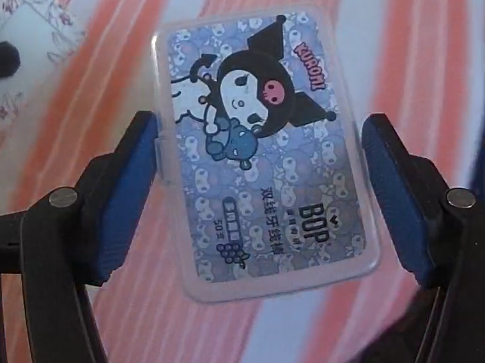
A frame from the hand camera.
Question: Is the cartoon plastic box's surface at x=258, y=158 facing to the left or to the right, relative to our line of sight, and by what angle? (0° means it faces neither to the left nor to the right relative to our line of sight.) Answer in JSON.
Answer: {"direction": "left", "degrees": 2}

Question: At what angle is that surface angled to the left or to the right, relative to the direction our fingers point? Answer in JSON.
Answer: {"direction": "left", "degrees": 3}

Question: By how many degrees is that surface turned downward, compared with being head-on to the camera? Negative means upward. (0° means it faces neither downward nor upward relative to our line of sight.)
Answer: -4

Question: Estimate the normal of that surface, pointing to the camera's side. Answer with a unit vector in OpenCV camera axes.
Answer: [-0.07, -0.01, -1.00]

